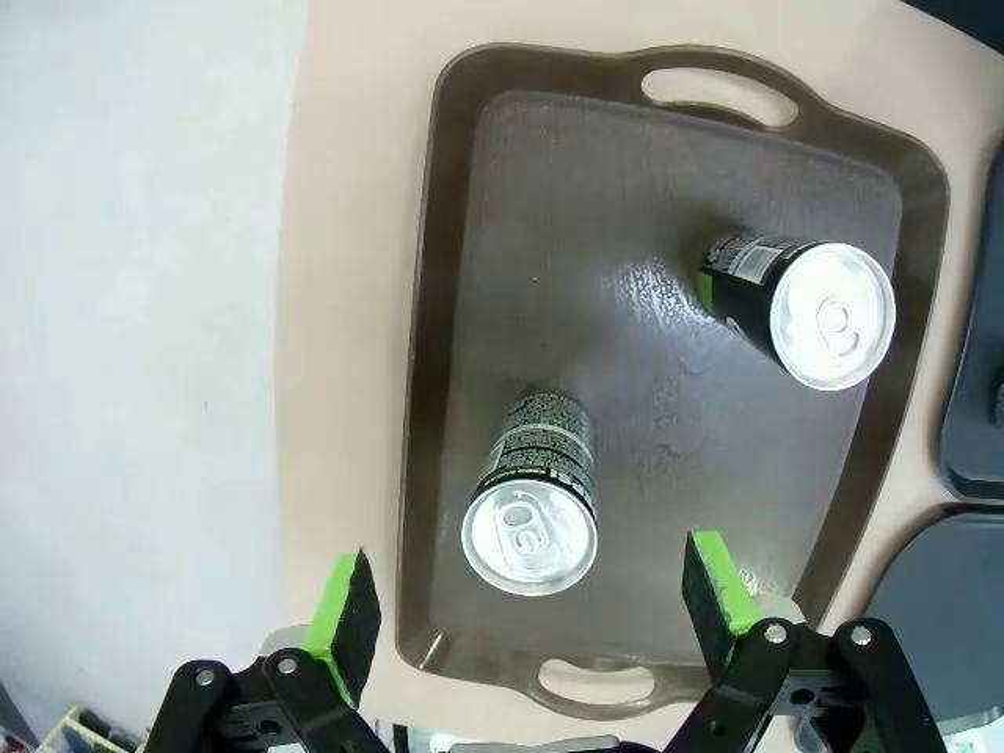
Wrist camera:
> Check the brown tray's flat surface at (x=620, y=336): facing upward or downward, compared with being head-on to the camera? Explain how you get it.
Normal (right, down, forward): [-0.10, 0.29, -0.95]
Result: Down.
